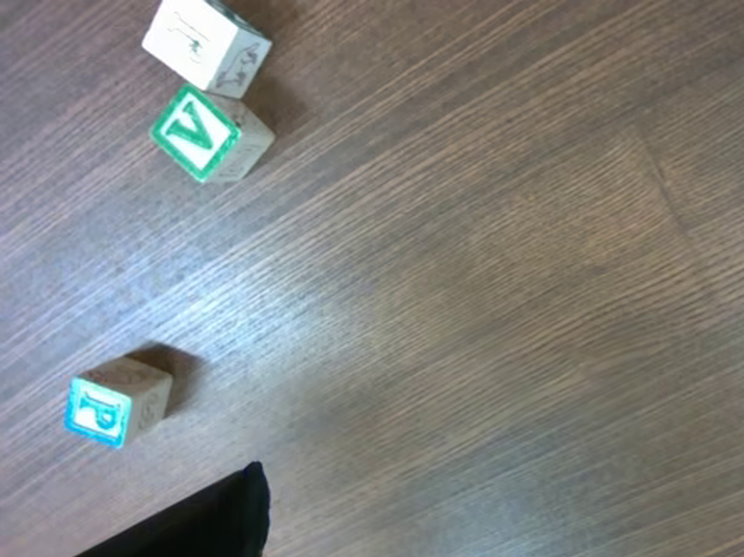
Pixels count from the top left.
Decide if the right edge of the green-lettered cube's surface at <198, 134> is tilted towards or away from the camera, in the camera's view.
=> Towards.
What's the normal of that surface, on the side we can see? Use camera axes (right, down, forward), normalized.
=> (-0.29, 0.22, -0.93)
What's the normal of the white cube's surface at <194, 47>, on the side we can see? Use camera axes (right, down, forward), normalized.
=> (-0.28, 0.22, -0.93)
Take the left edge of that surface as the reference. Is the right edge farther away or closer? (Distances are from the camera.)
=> Closer.
